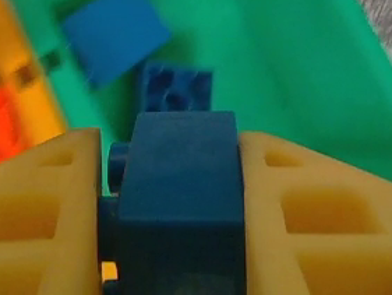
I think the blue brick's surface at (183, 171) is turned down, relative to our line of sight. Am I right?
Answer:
No
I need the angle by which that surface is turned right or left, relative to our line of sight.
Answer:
5 degrees left
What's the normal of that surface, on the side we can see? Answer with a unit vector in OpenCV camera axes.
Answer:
(-0.05, -0.74, -0.67)
